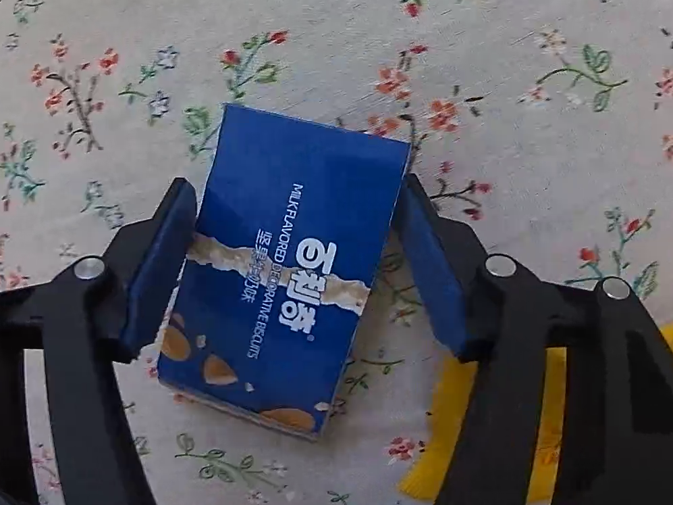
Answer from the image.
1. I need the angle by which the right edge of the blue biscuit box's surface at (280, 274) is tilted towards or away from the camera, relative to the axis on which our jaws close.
towards by 12 deg
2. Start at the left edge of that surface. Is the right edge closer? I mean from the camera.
yes
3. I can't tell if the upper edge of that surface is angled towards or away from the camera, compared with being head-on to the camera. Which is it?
towards
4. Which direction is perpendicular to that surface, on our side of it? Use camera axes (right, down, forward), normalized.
x=-0.11, y=0.10, z=-0.99
